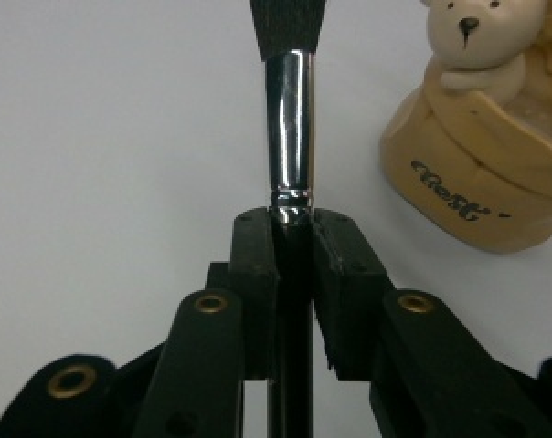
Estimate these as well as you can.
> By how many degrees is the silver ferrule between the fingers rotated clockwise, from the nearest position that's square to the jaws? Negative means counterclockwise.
-2
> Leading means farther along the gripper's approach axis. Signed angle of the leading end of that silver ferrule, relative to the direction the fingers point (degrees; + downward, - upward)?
-73
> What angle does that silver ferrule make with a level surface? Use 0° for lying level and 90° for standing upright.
24°
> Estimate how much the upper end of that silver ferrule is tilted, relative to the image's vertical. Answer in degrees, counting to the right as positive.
-1
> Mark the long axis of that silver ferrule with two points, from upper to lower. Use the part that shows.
(289, 52) and (292, 223)
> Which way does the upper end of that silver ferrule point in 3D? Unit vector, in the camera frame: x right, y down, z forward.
x=-0.02, y=-1.00, z=-0.03
